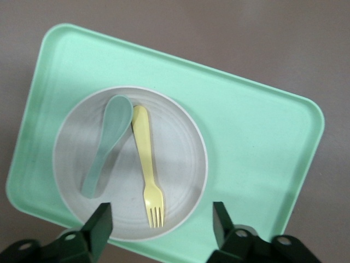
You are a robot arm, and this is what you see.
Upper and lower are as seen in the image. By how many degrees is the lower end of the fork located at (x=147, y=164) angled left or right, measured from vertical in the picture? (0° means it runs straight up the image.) 9° right
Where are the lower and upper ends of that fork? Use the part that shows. (x=157, y=227) and (x=137, y=105)
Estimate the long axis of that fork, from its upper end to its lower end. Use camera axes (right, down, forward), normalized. [0.15, 0.99, 0.06]
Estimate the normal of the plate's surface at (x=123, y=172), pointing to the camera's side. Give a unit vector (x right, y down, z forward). [-0.03, 0.07, -1.00]
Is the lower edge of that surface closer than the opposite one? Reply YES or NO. NO
